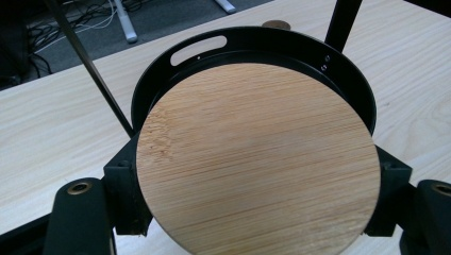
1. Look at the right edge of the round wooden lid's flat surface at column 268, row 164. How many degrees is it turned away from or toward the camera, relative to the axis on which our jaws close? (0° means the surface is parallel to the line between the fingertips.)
away by 1 degree
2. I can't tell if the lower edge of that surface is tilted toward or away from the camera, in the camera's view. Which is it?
toward
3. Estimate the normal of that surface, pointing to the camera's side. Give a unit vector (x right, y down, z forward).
x=0.01, y=-0.48, z=-0.88
